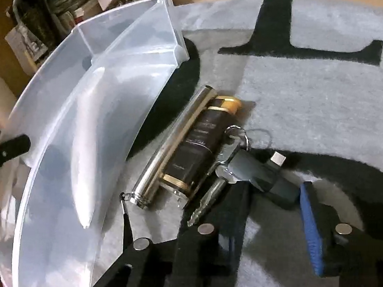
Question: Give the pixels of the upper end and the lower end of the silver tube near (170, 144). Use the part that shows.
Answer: (210, 86) and (135, 204)

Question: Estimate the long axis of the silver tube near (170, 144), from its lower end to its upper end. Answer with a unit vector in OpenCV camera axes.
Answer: x=0.51, y=-0.81, z=0.29

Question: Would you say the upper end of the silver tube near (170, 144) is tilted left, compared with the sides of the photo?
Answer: No.

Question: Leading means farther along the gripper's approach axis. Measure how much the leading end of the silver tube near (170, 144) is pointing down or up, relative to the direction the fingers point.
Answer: 44 degrees up.

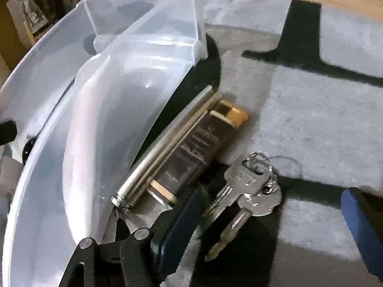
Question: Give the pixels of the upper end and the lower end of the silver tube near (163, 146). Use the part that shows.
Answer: (214, 89) and (118, 208)

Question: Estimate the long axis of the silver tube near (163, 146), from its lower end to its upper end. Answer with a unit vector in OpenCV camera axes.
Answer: x=0.61, y=-0.75, z=0.26

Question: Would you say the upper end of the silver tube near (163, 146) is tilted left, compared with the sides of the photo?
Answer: No.

